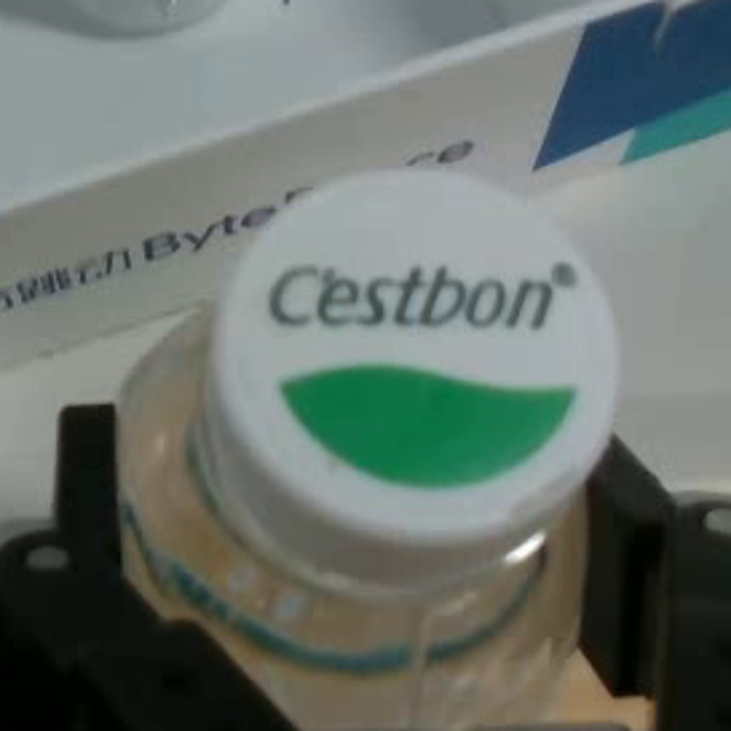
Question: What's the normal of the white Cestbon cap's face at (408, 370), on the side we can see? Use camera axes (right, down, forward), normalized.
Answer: [0.10, -0.41, -0.91]

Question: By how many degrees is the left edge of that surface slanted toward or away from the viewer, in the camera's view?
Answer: toward by 8 deg

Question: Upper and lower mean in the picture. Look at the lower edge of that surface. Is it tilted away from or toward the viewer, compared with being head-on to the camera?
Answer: toward

